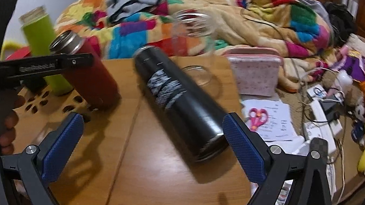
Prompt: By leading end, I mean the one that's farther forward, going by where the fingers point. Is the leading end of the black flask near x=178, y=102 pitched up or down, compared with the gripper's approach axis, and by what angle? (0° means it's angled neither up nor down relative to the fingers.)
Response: up by 21°

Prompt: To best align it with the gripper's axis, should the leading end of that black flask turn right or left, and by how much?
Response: turn it right by 22°

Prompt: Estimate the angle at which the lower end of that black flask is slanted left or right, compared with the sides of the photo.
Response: right by 34°

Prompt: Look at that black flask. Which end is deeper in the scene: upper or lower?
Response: the upper end

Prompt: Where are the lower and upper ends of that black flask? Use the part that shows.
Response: x=214, y=156 and x=141, y=48

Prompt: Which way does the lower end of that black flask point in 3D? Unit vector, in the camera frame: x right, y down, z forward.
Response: x=0.48, y=0.68, z=-0.55

